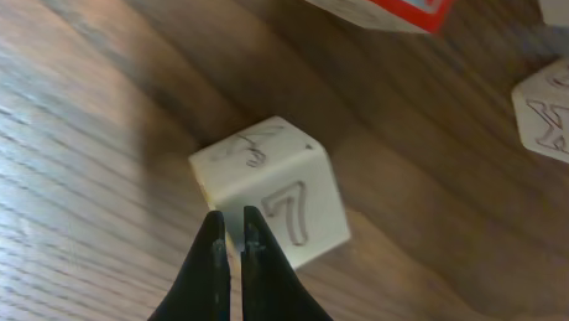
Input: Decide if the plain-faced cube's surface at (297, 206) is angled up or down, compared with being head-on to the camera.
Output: down
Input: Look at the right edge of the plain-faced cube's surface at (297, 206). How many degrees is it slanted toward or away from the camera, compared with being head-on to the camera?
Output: away by 28 degrees
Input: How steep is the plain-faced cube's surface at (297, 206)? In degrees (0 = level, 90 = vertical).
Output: 4 degrees
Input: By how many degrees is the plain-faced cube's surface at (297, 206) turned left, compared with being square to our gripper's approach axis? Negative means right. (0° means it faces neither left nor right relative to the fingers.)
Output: -17
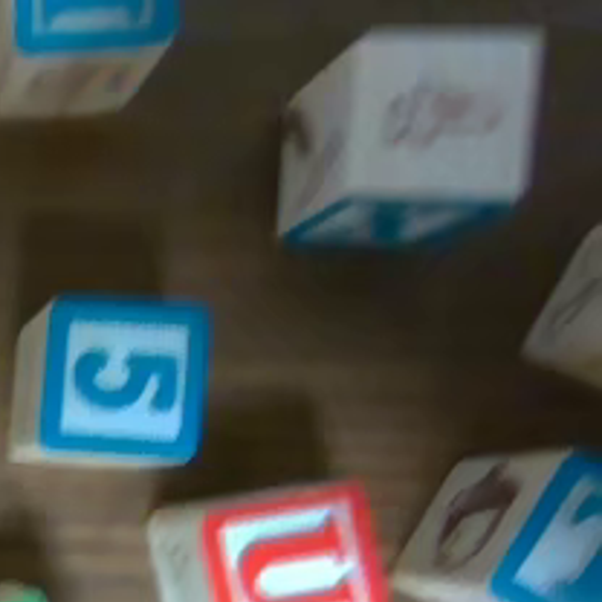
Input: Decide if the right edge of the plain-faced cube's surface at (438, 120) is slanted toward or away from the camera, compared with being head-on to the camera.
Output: away
